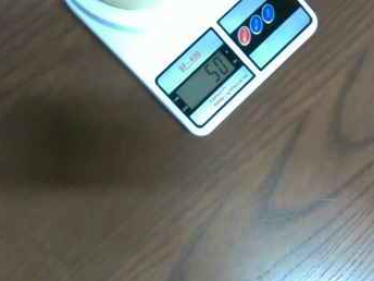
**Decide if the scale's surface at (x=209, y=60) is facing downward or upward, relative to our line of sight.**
Upward

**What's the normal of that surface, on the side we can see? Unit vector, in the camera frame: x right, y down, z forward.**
(0.03, -0.13, -0.99)

